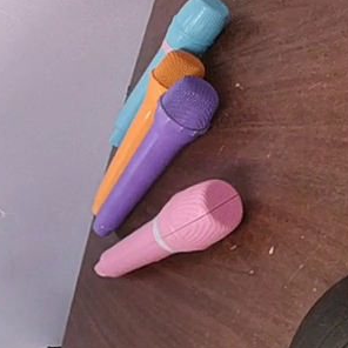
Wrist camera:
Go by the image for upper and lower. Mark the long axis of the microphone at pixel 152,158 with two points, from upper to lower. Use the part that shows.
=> 207,82 and 98,234
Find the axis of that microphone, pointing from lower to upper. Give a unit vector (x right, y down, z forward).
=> x=0.46, y=-0.57, z=-0.68
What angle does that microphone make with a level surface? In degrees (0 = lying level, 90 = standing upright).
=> 4 degrees
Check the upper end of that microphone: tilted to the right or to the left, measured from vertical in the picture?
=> To the right
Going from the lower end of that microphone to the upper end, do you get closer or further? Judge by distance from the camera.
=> Closer
